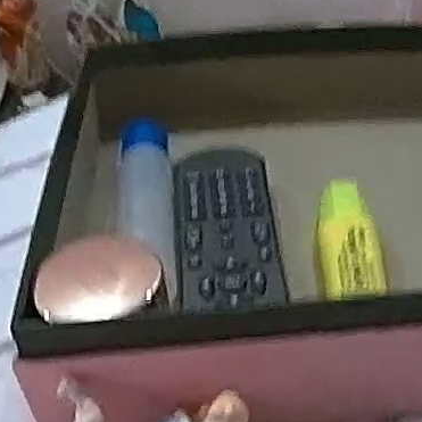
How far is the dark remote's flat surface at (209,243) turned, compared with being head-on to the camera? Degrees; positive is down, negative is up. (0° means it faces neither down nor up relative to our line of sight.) -48
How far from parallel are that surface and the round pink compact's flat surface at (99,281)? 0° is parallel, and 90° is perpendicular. 3°
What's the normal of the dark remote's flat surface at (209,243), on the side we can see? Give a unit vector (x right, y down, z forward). (-0.12, -0.77, -0.63)
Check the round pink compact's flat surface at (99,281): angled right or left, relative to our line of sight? left
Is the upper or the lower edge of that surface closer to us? the lower edge
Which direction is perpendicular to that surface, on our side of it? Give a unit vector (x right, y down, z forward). (-0.10, -0.80, -0.59)
